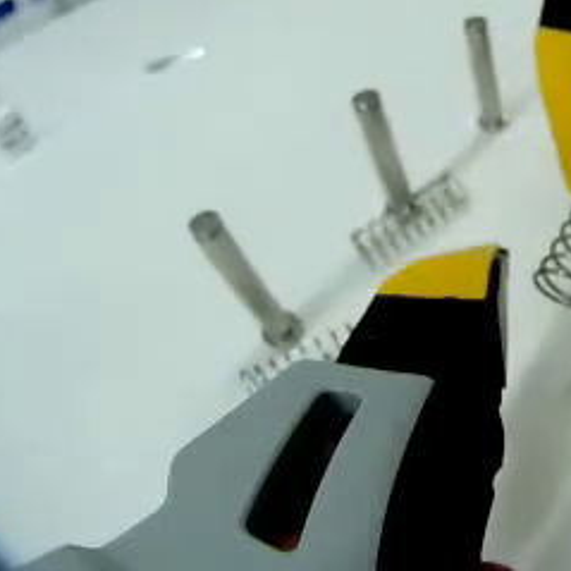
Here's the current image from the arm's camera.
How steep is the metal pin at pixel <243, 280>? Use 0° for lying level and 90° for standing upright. 90 degrees.
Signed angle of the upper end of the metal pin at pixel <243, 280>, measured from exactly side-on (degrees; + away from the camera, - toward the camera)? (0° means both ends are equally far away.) -41
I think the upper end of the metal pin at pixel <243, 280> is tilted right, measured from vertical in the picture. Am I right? No.
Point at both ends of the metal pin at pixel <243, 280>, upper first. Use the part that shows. <198, 213> and <294, 344>
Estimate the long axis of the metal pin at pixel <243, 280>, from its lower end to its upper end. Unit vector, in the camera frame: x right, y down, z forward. [-0.41, -0.61, -0.68]
